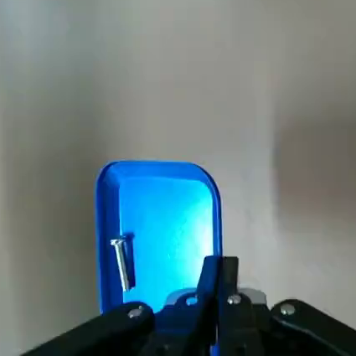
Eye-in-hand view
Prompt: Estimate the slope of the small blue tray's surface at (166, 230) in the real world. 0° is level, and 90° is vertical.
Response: 14°

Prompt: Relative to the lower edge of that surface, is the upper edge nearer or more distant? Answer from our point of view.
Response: Nearer

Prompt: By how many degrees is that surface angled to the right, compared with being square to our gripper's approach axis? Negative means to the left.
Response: -18

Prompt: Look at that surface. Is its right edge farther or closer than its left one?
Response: Closer

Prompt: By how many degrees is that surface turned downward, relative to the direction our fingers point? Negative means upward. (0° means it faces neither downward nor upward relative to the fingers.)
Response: -5

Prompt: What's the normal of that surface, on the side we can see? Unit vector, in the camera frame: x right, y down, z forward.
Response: [-0.48, 0.10, -0.87]

